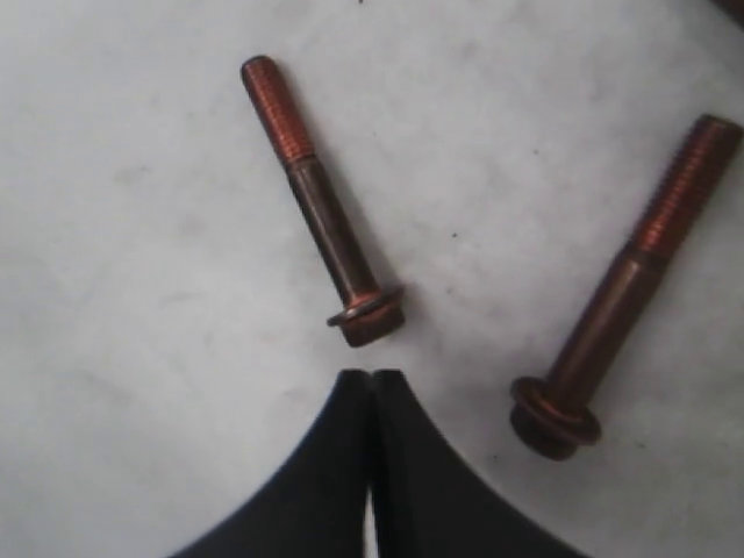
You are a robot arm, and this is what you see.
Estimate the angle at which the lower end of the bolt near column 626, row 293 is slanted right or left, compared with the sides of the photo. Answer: Left by 30°.
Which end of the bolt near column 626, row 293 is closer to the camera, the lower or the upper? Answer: Upper.
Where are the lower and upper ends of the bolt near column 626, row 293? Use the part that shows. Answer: column 535, row 450 and column 726, row 120
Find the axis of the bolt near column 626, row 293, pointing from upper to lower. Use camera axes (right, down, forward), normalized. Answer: (-0.35, 0.87, 0.36)
